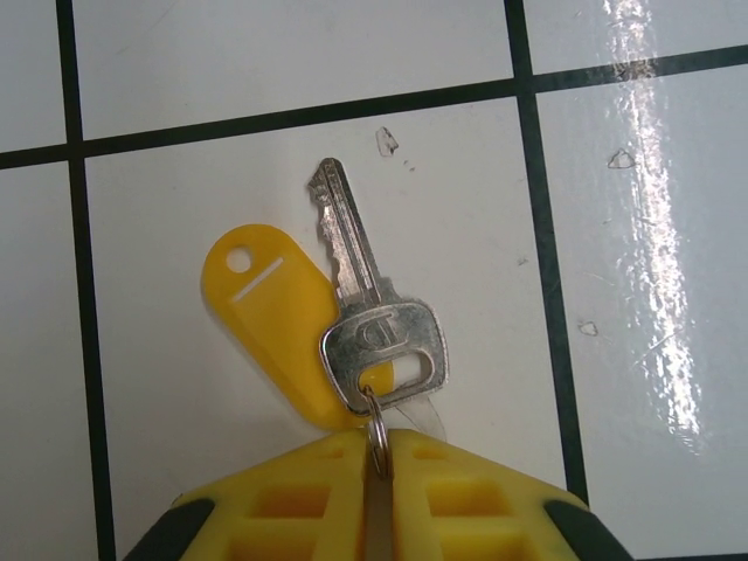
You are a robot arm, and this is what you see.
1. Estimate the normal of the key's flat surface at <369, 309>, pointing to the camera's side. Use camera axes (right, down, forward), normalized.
(-0.01, -0.09, -1.00)
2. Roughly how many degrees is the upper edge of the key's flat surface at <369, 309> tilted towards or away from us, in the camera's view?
2 deg away
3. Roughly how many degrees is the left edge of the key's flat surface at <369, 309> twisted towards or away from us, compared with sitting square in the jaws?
1 deg away
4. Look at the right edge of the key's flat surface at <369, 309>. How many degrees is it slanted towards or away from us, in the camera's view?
1 deg towards
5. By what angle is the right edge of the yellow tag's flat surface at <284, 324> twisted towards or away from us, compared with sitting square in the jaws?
3 deg towards
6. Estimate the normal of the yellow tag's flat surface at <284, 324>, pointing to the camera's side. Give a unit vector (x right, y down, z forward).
(-0.06, -0.05, -1.00)
